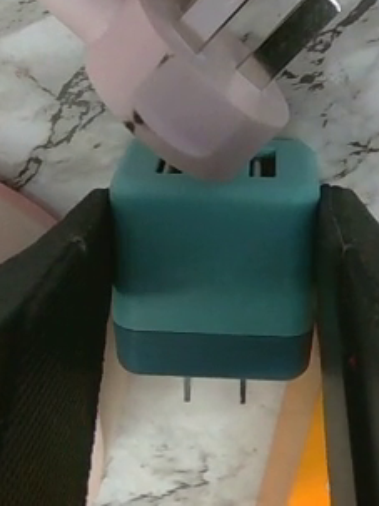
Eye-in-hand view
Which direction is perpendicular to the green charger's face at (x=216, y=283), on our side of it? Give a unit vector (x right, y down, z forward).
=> (-0.10, 0.54, -0.84)
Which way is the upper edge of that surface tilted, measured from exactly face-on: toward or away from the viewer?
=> Toward
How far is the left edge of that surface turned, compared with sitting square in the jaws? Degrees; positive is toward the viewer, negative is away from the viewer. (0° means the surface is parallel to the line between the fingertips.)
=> -2
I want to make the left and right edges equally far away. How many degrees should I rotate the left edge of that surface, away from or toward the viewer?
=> Turn it 5° toward the viewer
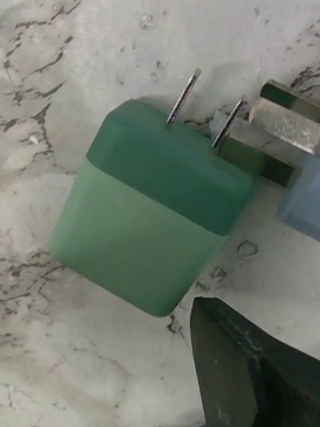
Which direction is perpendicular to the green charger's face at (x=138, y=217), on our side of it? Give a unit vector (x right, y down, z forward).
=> (-0.17, 0.35, -0.92)
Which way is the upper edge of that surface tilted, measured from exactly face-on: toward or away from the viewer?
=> Toward
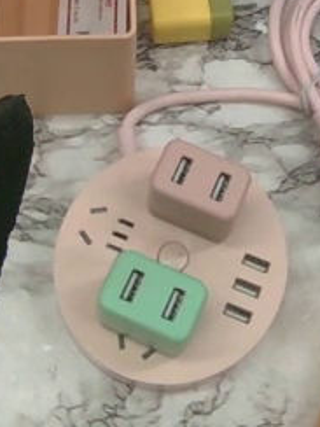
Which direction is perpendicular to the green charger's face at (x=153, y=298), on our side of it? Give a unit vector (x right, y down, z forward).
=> (0.04, -0.21, -0.98)
